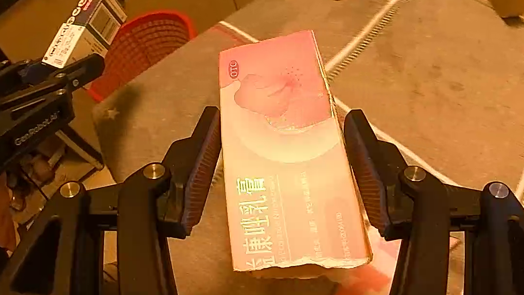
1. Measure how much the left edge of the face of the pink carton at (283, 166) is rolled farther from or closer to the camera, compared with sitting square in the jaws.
8° farther
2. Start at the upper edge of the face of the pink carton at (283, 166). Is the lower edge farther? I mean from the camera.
nope
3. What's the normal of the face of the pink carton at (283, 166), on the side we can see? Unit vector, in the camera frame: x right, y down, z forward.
(-0.18, -0.37, -0.91)
